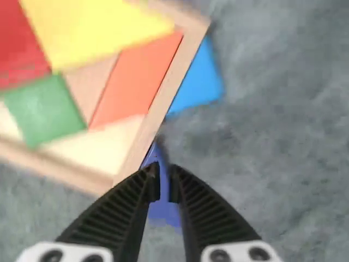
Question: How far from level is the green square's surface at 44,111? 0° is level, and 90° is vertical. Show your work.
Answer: Normal (right, down, forward): x=0.01, y=0.30, z=-0.95
Up: x=0.04, y=0.29, z=-0.96
Result: 2°

